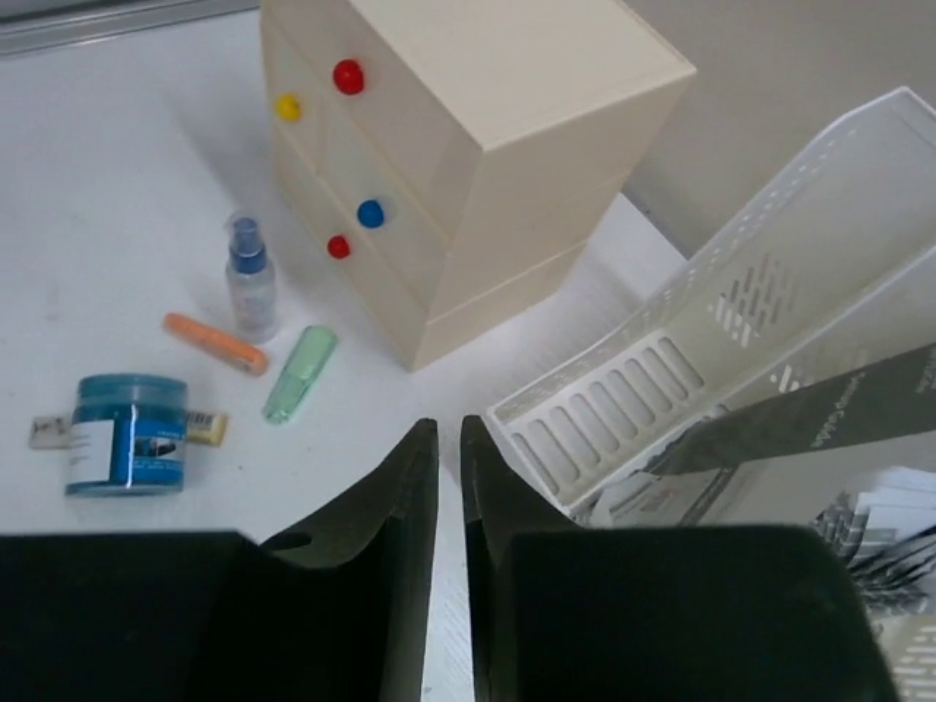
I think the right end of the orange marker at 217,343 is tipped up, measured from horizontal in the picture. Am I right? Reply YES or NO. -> NO
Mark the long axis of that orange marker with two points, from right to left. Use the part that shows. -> 267,367 and 164,317
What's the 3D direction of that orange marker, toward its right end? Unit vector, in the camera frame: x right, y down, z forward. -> (0.91, 0.42, -0.06)
